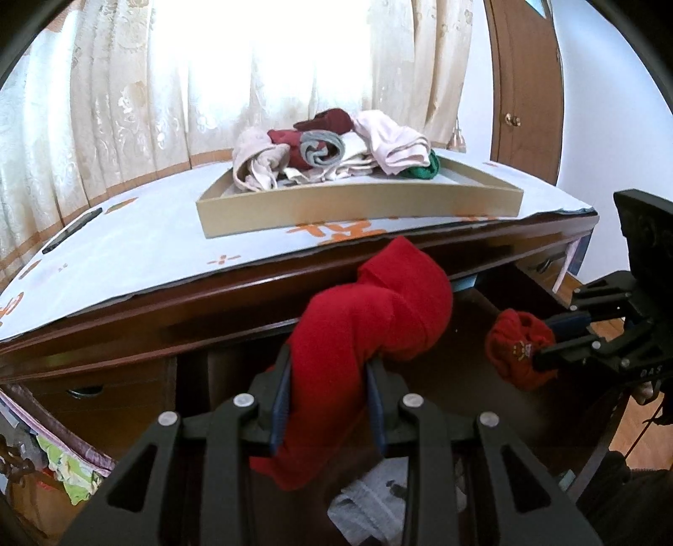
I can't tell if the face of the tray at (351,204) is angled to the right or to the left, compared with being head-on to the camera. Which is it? Right.
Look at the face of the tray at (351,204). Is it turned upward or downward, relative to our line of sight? Down.
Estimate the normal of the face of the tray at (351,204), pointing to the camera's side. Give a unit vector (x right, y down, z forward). [0.18, 0.54, -0.82]
